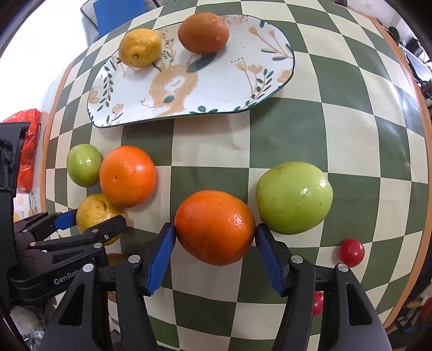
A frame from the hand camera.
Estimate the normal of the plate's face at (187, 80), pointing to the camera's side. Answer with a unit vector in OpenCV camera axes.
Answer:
(-0.22, -0.06, -0.97)
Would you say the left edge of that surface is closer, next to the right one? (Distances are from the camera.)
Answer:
No
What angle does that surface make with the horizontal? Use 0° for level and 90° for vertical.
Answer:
1 degree
